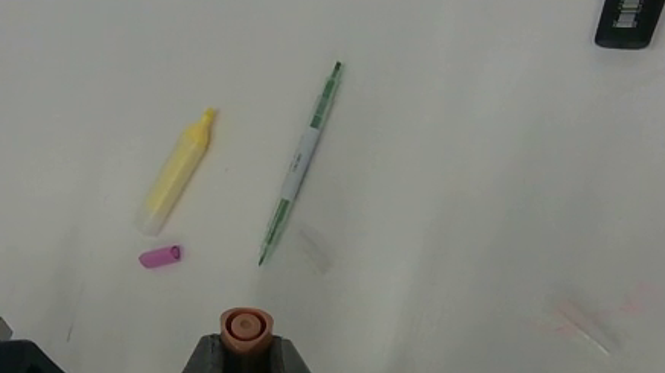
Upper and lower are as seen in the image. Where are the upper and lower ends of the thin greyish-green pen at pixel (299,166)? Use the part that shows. (340,62) and (261,265)
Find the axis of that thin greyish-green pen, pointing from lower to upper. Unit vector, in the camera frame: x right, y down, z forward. x=0.36, y=-0.93, z=0.07
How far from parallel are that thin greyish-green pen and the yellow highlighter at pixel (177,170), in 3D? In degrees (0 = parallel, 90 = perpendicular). 11 deg.
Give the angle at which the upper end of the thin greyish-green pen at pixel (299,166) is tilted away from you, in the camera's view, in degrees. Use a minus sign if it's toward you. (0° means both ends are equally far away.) 5
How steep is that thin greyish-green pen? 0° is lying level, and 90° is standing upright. 1 deg.
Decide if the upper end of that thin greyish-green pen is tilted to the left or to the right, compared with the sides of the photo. Right.
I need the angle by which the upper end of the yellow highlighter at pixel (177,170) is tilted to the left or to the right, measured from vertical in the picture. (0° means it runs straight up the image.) 29 deg right.
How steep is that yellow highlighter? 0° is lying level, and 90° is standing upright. 1 deg.
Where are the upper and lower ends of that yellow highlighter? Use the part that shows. (212,108) and (142,232)
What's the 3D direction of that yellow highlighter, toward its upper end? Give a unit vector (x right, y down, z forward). x=0.53, y=-0.85, z=0.00
